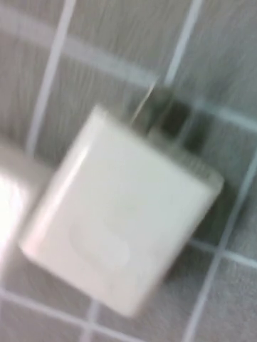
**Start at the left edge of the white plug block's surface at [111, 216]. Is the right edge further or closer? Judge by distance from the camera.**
closer

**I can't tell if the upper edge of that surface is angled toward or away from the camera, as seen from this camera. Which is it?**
toward the camera

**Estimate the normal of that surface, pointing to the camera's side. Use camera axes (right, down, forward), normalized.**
[-0.26, 0.22, -0.94]

